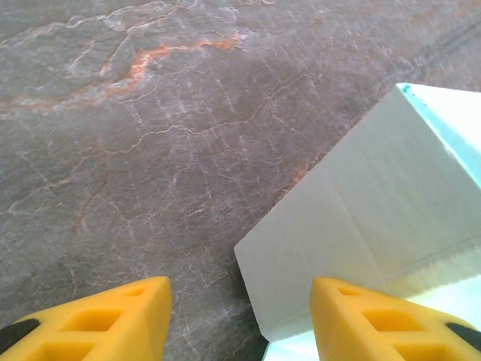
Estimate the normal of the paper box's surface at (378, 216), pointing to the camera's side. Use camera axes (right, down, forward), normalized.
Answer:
(-0.84, 0.03, -0.54)
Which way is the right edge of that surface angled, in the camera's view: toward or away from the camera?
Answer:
toward
